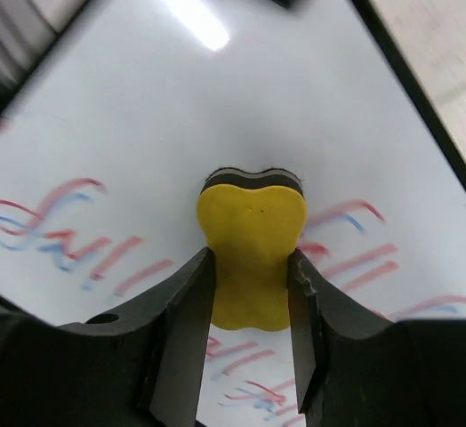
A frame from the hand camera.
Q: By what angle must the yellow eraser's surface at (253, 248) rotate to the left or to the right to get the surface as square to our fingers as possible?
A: 0°
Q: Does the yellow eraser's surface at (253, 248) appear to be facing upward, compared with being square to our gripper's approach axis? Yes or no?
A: yes
